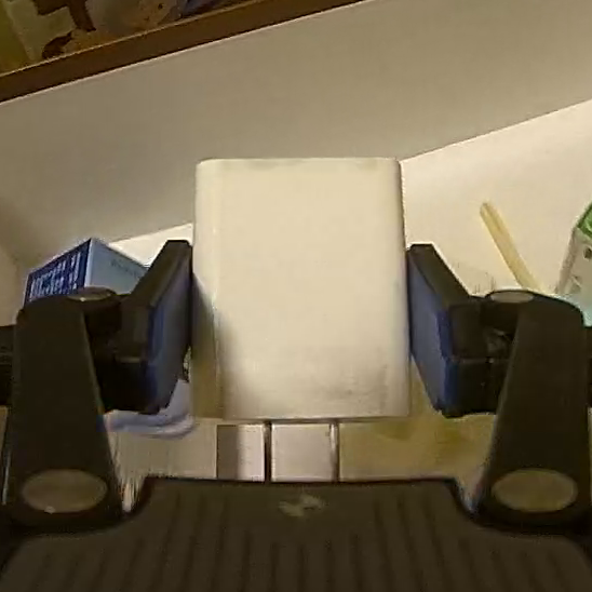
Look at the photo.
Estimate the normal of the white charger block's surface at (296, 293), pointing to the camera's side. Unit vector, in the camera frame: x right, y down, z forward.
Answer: x=-0.03, y=-0.20, z=-0.98
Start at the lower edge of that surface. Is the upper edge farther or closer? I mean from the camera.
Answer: Farther
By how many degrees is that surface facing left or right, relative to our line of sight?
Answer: 2° left
